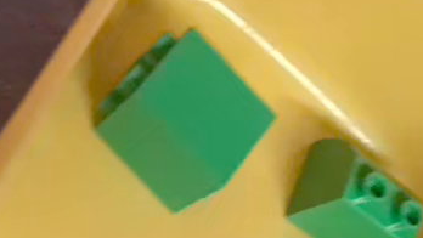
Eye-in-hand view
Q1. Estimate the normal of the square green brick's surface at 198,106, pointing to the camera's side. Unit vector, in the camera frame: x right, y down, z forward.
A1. x=0.49, y=-0.31, z=-0.81

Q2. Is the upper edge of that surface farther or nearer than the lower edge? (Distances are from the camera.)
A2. Farther

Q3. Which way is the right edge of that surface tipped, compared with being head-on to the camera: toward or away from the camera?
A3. Away

